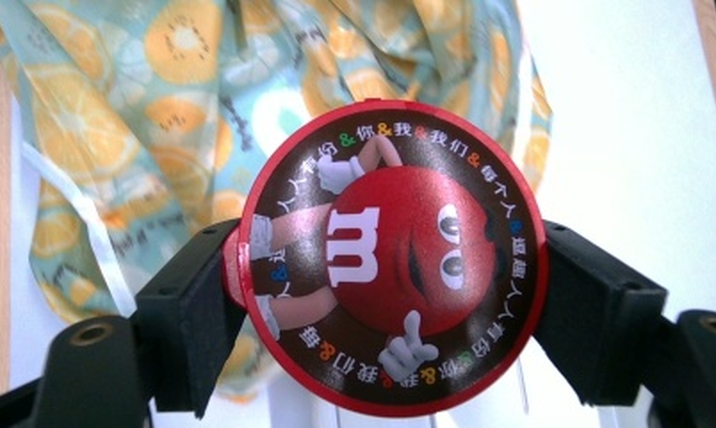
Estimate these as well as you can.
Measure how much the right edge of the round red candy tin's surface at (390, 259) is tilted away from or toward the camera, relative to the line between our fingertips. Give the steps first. Normal (right, down, forward): x=0.07, y=-0.03, z=-1.00
Line between the fingertips: x=1.00, y=0.01, z=0.04
Result: 2° away
